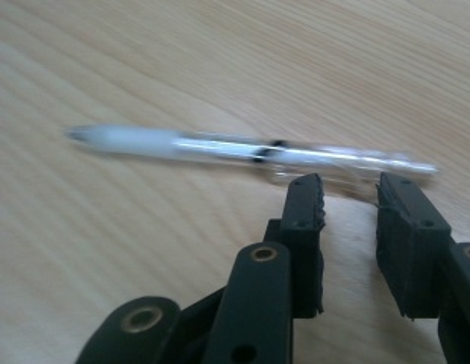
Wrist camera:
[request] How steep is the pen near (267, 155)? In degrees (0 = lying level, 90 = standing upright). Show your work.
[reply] Ends: right (435, 174); left (67, 133)
Axis, left to right (right, down, forward): [0.92, 0.12, -0.38]
Up: [-0.33, -0.38, -0.86]
Result: 1 degree
